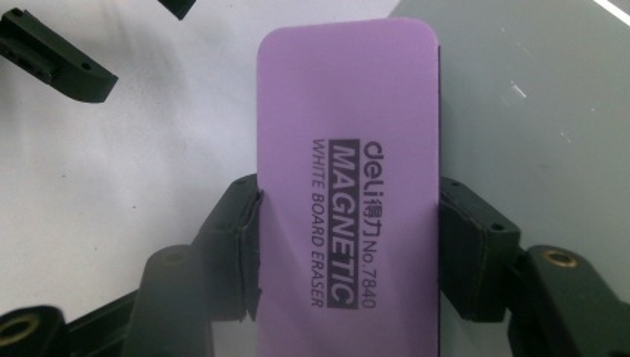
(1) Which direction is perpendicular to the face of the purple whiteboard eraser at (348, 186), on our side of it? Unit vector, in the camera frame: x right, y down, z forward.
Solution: [-0.12, 0.07, -0.99]
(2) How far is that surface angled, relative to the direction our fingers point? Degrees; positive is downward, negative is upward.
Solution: -14
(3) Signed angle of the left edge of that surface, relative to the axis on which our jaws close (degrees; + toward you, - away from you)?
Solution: -7
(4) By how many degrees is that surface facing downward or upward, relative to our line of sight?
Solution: downward by 5 deg
